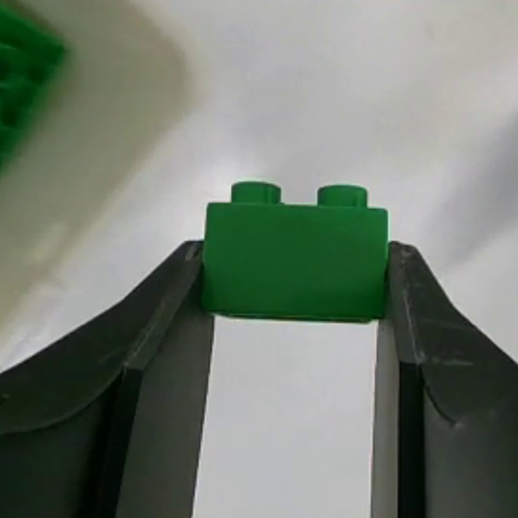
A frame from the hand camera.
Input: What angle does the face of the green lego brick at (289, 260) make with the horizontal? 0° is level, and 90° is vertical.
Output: 40 degrees
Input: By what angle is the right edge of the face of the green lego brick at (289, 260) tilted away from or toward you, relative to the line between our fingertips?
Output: 1 degree away
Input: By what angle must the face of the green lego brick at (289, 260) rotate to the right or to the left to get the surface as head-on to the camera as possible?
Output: turn it 1 degree right
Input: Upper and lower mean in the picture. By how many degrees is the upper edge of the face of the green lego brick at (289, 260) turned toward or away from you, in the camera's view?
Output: 3 degrees away
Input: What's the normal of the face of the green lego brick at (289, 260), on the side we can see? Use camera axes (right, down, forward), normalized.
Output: x=-0.05, y=-0.06, z=-1.00
